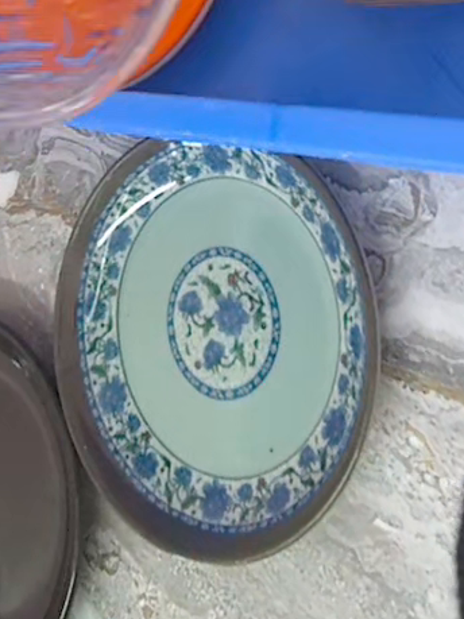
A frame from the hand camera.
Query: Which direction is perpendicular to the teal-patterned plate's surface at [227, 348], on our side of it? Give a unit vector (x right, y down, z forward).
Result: x=-0.57, y=0.02, z=-0.82
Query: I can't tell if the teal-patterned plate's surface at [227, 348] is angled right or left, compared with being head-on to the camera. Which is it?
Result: left
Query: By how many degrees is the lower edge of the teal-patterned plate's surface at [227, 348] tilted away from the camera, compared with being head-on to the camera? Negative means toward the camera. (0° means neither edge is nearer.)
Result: 4
